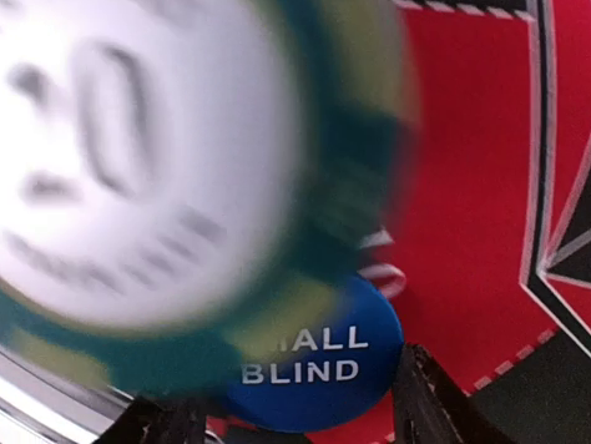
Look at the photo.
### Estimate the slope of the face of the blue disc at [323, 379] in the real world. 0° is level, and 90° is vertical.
7°

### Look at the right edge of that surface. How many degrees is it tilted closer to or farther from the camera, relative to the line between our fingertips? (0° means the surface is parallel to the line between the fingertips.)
2° closer

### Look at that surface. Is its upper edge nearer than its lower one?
Yes

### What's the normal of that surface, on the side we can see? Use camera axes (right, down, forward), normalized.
(-0.04, 0.24, -0.97)

